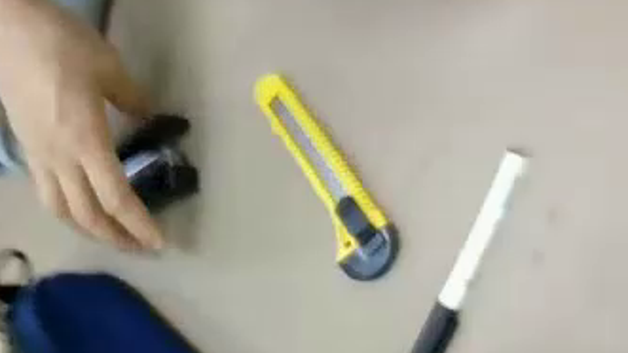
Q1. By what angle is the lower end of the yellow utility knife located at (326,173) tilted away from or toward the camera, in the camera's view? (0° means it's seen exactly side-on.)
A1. 28 deg toward

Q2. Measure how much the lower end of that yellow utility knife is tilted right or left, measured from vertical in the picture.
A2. 33 deg right

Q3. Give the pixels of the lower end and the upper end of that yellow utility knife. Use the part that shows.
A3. (388,271) and (262,76)

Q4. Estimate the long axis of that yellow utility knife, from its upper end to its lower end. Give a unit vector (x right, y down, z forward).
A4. x=0.48, y=0.75, z=-0.46

